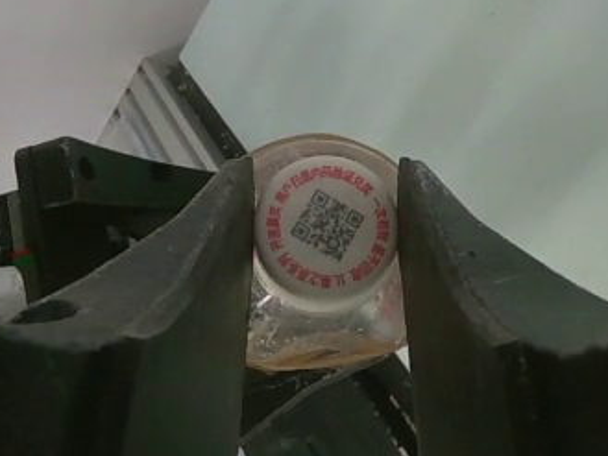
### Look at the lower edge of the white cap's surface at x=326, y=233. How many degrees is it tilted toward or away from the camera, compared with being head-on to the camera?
Toward by 8°

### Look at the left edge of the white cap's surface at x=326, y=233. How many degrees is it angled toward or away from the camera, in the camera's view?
Toward by 5°

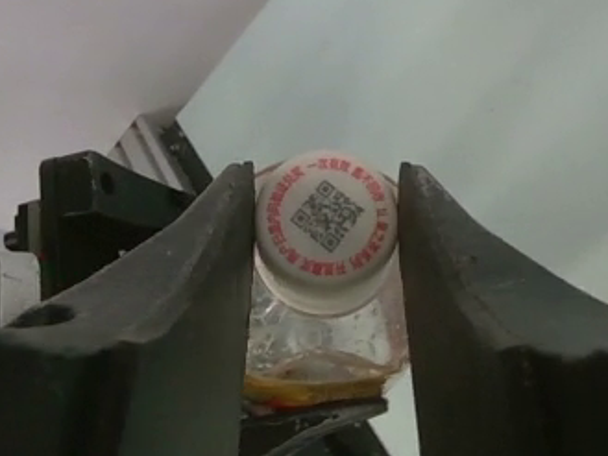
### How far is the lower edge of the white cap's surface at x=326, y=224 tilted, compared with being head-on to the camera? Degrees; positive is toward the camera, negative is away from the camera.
20

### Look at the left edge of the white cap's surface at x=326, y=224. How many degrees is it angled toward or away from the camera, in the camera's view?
Away by 1°

